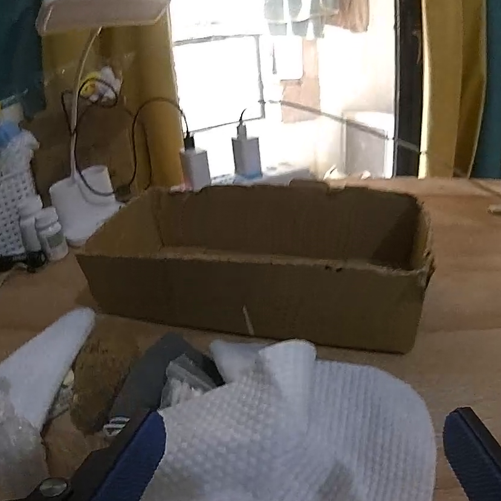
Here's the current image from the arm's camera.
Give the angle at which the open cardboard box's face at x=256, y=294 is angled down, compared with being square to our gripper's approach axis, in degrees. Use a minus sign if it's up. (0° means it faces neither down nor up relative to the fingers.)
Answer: 31
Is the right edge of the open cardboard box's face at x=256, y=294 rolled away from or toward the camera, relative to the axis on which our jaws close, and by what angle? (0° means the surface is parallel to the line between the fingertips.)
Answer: 13 degrees toward the camera
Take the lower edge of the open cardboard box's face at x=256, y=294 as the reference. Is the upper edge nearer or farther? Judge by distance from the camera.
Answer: nearer
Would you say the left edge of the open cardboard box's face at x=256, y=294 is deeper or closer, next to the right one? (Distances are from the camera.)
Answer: deeper
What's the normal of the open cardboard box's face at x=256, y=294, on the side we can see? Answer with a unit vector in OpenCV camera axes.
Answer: x=-0.32, y=0.60, z=-0.73
